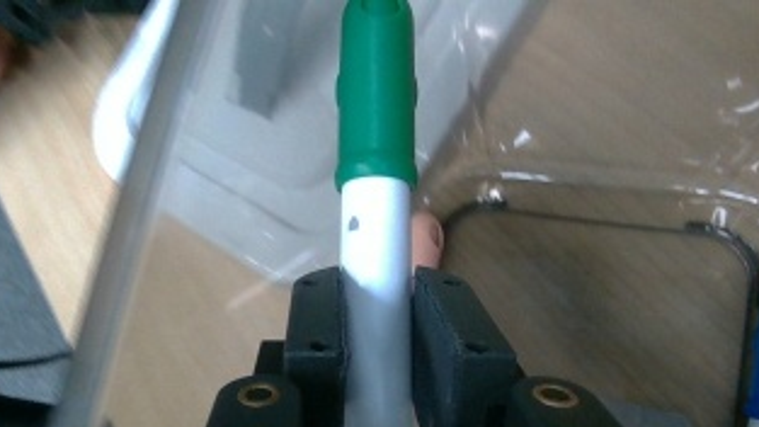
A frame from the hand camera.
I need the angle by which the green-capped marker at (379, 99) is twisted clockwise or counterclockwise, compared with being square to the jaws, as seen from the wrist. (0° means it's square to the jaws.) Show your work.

Ends: upper (380, 0); lower (378, 188)
Axis, lower to upper (right, down, forward): x=0.01, y=-0.96, z=0.28
Fingers: x=-0.11, y=-0.15, z=0.98
Result: CW by 1 degree

